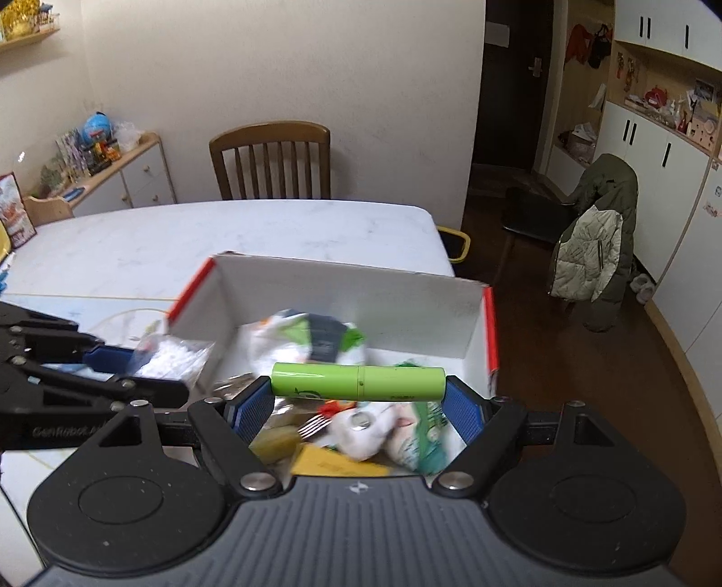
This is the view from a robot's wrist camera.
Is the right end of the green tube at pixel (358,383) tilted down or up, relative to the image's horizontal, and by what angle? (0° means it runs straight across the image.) Down by 3°.
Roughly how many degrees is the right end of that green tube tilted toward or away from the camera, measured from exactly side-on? Toward by 1°.
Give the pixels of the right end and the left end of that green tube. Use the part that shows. (445,385) and (271,378)
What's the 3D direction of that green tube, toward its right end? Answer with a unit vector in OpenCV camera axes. x=1.00, y=0.04, z=-0.03
